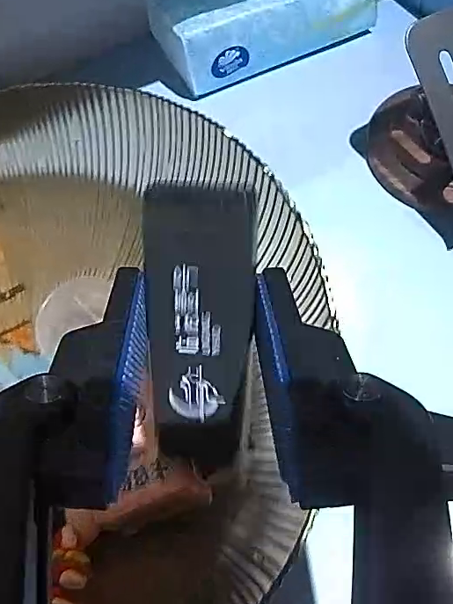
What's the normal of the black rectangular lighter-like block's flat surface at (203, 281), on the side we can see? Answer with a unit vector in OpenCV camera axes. (0.07, -0.01, -1.00)
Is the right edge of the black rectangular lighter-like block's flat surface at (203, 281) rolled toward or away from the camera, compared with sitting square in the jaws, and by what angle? 0 deg
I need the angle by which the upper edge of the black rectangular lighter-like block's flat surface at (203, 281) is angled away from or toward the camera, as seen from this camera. Away by 3 deg
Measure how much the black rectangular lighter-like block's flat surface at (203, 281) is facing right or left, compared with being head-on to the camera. Right by 1 deg
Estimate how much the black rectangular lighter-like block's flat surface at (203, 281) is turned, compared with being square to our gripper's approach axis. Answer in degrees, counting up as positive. 32
